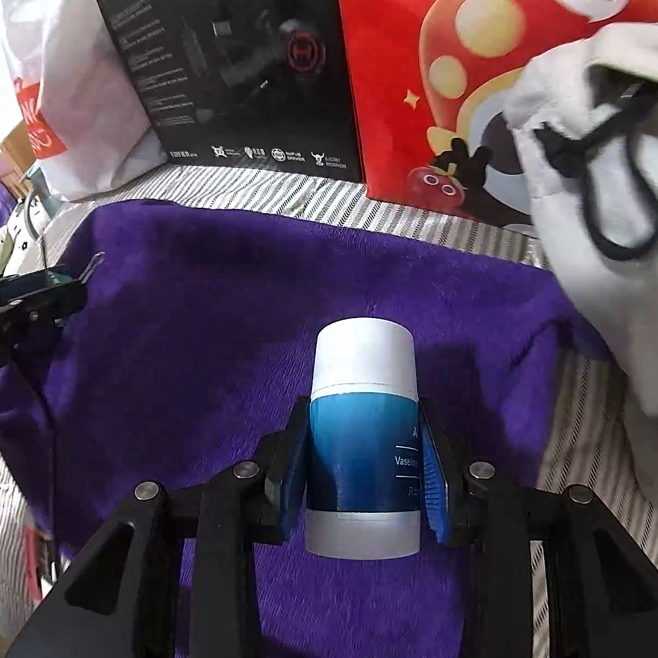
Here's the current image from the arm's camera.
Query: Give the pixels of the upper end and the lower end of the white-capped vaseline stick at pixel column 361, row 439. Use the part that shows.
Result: column 364, row 318 and column 358, row 559
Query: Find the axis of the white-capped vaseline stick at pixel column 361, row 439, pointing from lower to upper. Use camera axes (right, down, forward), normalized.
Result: x=0.07, y=-0.89, z=0.44
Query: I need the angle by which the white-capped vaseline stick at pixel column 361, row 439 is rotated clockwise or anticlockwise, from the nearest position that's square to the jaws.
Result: 2° clockwise
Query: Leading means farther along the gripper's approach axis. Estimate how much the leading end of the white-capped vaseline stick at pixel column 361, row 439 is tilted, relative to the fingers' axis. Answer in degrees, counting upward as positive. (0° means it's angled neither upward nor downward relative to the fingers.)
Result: 47
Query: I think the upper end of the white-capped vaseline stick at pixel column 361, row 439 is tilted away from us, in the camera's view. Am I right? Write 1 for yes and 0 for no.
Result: 1
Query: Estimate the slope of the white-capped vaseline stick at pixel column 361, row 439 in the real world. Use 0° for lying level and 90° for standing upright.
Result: 1°
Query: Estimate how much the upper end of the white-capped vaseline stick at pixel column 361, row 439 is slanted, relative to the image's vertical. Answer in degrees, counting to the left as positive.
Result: -1
